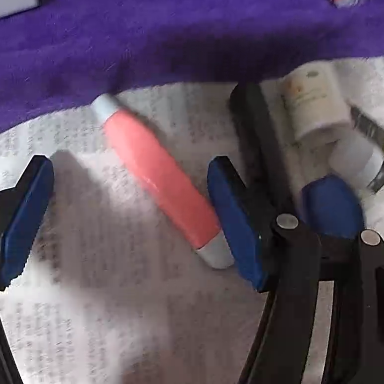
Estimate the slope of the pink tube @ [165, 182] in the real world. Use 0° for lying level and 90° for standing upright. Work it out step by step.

Ends: upper [99, 96]; lower [232, 265]
Axis, lower to upper (right, down, forward): [-0.62, -0.78, -0.04]
Up: [0.20, -0.16, -0.96]
Result: 2°.

